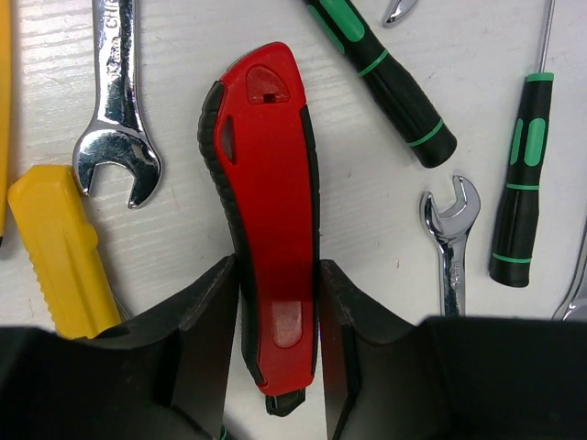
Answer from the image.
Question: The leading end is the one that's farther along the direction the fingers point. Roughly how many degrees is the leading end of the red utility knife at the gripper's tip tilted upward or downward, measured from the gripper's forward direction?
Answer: upward by 59°

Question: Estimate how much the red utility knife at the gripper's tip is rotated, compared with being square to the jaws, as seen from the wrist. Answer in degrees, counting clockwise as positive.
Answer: -5

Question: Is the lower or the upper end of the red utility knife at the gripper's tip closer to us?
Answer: the upper end

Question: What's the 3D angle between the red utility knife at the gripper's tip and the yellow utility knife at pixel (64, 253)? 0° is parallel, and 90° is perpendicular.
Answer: 8°

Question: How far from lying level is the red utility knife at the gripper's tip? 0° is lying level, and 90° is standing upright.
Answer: 1°

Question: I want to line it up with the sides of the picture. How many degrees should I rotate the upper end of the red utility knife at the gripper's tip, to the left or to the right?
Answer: turn it to the right by 5°

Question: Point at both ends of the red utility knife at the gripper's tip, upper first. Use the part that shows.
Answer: (254, 44) and (288, 415)

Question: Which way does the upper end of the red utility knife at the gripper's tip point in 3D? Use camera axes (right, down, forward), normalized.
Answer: x=-0.06, y=-0.95, z=-0.31

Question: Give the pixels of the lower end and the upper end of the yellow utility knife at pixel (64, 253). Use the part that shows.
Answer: (95, 335) and (32, 166)

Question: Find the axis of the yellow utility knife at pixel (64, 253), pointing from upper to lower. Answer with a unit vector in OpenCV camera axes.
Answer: x=0.18, y=0.95, z=0.25

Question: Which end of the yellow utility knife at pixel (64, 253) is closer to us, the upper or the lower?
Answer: the upper end

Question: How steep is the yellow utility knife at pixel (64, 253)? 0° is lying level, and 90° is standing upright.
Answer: 4°

